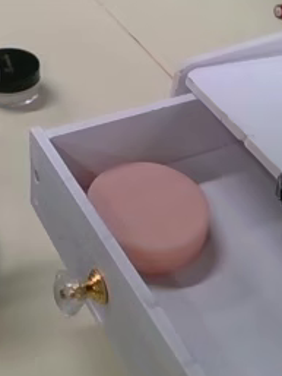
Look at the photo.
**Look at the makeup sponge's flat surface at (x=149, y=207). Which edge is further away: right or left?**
the right edge

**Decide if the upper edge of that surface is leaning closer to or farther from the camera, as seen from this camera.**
farther from the camera

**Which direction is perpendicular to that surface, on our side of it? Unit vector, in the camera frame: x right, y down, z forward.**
x=0.14, y=-0.68, z=-0.72

